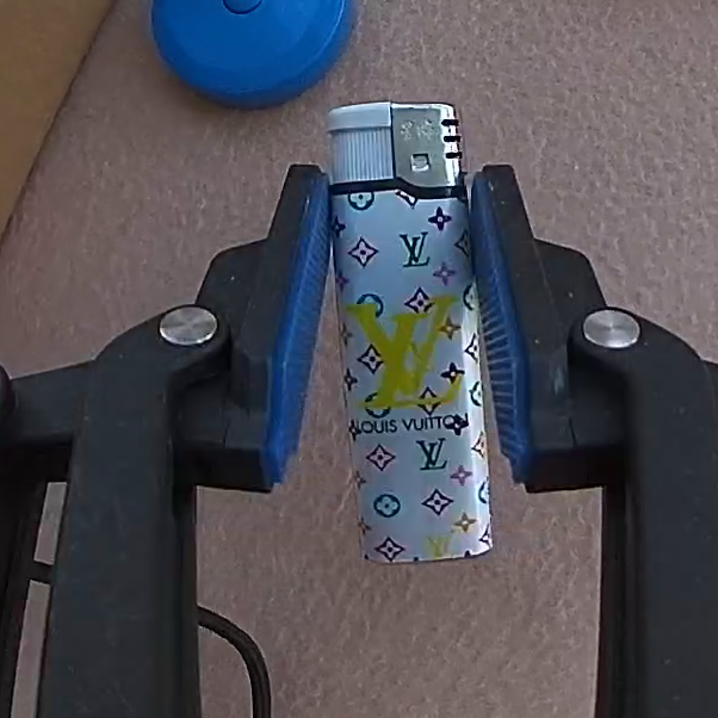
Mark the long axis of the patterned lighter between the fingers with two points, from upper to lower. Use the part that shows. (388, 101) and (427, 561)
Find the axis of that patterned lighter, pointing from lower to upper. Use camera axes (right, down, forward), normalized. [-0.07, -0.99, -0.13]
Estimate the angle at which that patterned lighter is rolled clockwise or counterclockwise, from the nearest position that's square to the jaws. 6° counterclockwise
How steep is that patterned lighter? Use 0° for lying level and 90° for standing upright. 7°
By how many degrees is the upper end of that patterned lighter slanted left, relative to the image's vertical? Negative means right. 5
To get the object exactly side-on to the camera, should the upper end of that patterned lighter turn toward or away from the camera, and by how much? Turn it 7° away from the camera
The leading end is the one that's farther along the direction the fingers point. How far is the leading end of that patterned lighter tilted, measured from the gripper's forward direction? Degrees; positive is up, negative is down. 55
